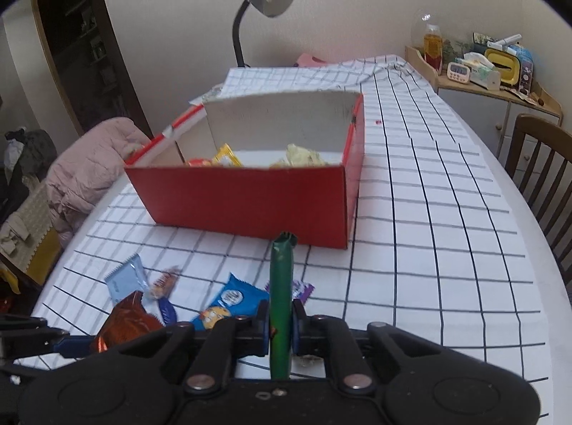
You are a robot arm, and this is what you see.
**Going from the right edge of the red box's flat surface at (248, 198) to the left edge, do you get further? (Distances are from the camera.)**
Yep

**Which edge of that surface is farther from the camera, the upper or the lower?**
Lower

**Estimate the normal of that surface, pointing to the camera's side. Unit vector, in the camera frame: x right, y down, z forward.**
(-0.29, 0.72, -0.63)

